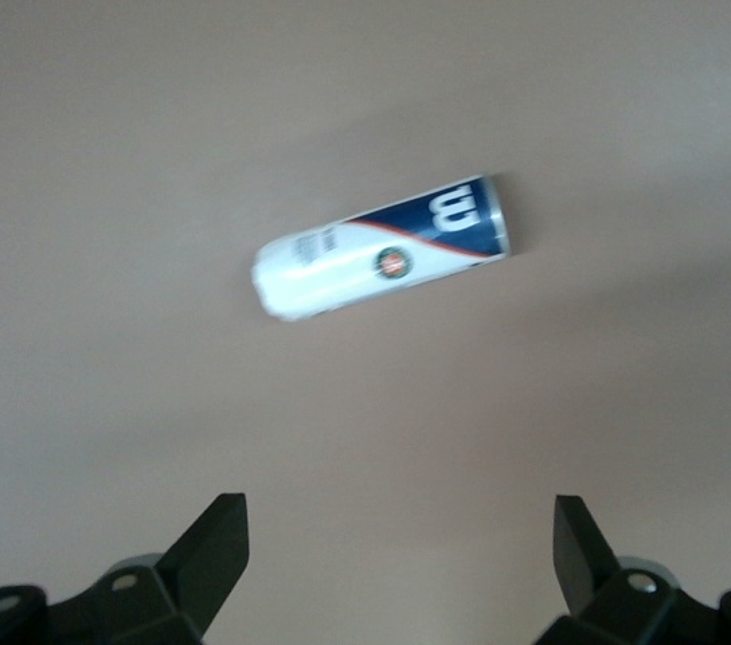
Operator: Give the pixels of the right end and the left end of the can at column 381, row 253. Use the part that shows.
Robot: column 502, row 215 and column 257, row 292
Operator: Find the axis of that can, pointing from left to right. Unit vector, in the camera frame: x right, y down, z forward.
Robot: (0.93, -0.28, -0.26)
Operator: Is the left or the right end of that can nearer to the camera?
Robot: The right end.
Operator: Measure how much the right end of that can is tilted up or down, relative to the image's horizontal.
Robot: 17 degrees up.
